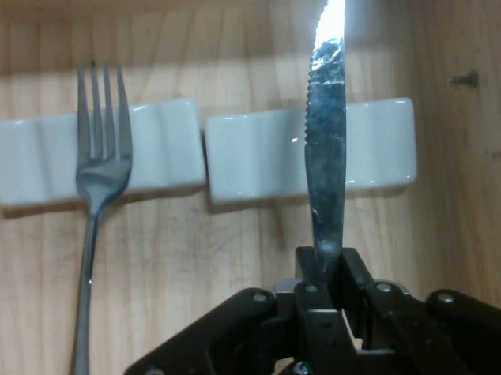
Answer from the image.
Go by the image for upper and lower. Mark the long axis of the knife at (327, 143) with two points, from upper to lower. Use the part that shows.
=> (328, 0) and (327, 277)
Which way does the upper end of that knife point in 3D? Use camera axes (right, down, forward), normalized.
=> [0.01, -1.00, 0.05]
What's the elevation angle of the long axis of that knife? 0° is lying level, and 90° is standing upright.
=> 5°
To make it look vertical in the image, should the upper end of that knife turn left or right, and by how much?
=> 0°
